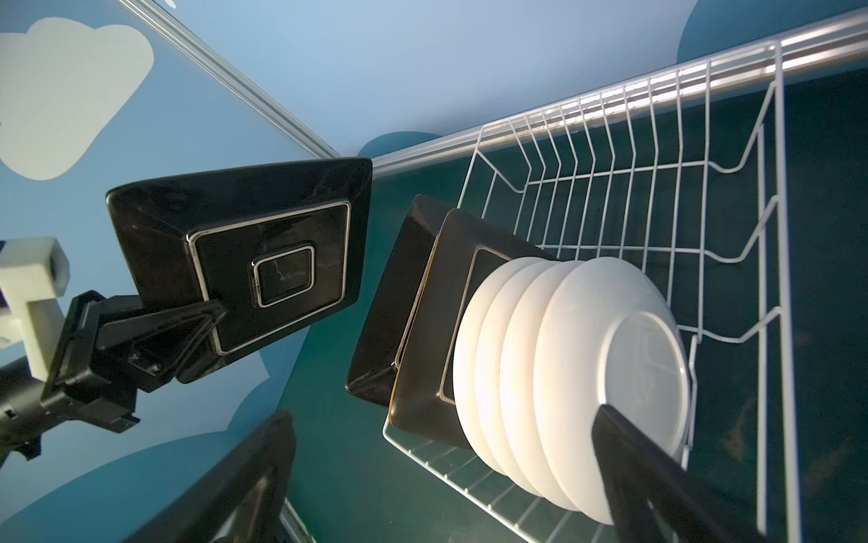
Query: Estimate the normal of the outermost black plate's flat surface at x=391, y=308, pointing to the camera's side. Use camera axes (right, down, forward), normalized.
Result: [0.09, -0.21, -0.97]
